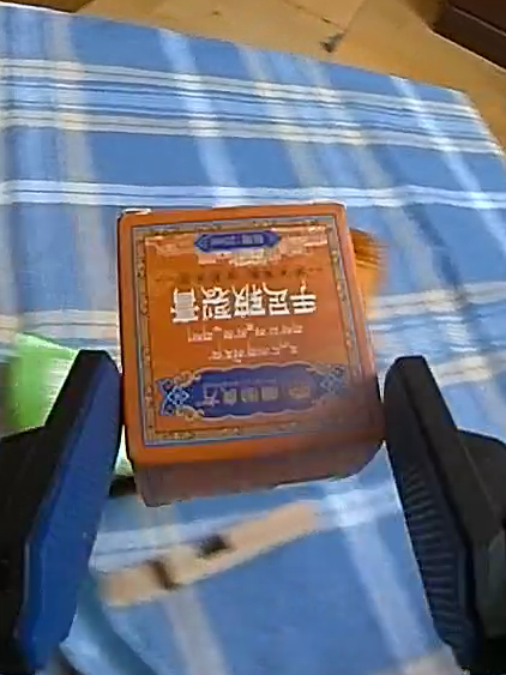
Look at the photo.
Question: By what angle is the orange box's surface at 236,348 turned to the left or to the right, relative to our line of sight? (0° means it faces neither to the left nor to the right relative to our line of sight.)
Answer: 3 degrees right.

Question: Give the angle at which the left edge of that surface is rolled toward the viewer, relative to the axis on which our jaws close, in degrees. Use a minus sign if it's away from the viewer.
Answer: 4

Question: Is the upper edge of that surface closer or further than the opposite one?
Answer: Further.

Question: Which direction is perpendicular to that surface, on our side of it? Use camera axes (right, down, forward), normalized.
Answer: [0.08, -0.33, -0.94]

